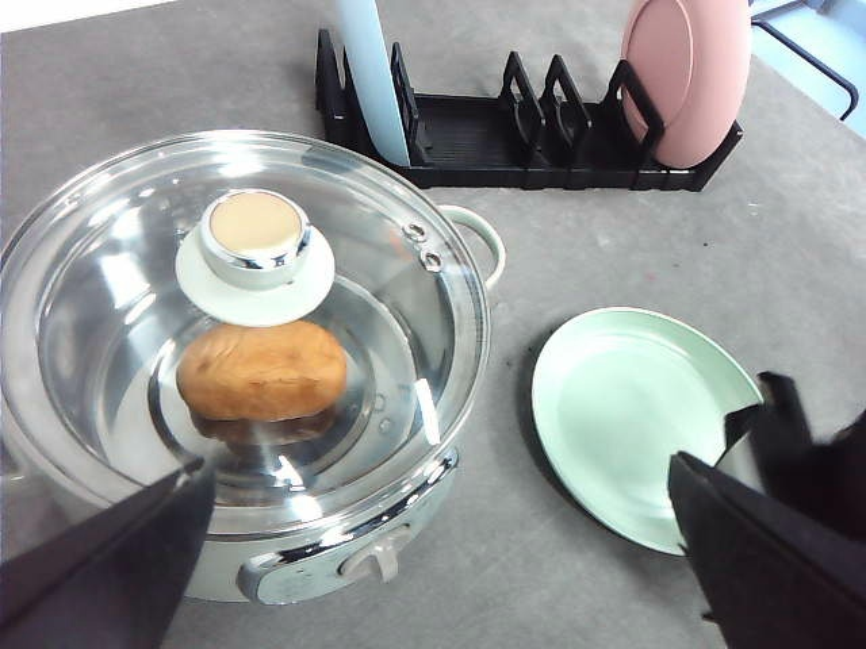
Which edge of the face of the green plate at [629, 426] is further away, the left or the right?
The right edge

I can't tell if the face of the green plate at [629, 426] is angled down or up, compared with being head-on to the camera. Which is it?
Up

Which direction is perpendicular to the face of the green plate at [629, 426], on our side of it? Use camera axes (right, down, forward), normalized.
[0.21, -0.56, -0.81]

